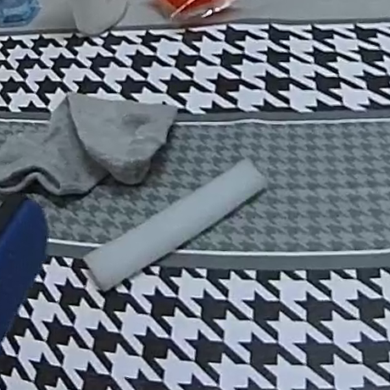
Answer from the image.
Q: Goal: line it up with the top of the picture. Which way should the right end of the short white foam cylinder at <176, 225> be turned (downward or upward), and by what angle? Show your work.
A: Ends: right <258, 170>; left <92, 277>
Result: turn it 33° downward
